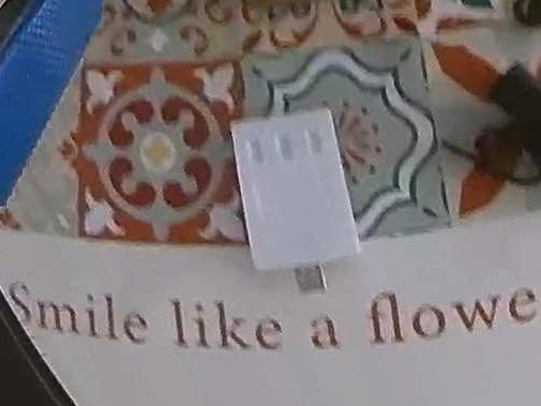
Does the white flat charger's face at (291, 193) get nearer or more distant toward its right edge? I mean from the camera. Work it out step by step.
Normal (right, down, forward): x=-0.21, y=-0.04, z=-0.98
Result: nearer
